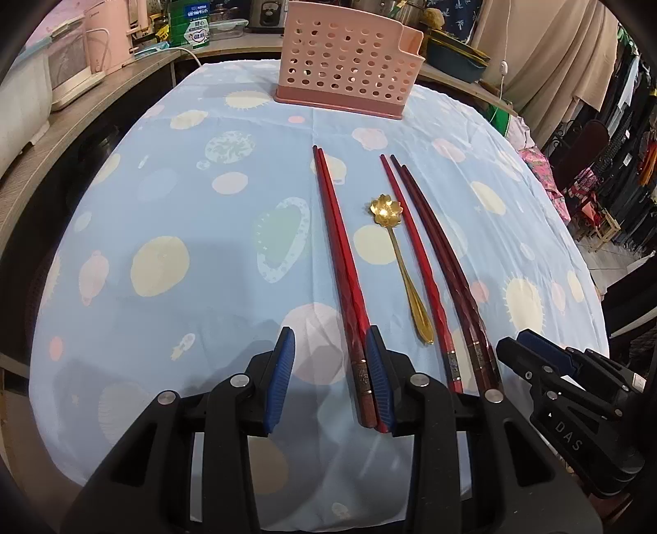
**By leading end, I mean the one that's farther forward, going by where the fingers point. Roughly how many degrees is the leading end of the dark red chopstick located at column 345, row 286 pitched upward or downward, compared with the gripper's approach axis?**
45 deg upward.

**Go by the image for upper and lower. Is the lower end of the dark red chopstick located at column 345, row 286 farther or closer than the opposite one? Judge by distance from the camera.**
Closer.

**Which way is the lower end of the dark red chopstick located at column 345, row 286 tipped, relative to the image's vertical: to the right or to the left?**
To the right.

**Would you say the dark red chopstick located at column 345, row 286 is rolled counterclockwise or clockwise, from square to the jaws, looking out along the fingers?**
Counterclockwise.

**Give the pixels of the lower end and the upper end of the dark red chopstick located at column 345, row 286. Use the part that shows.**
column 370, row 428 and column 318, row 145

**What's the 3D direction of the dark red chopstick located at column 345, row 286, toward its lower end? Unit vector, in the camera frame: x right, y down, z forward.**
(0.14, 0.87, -0.48)

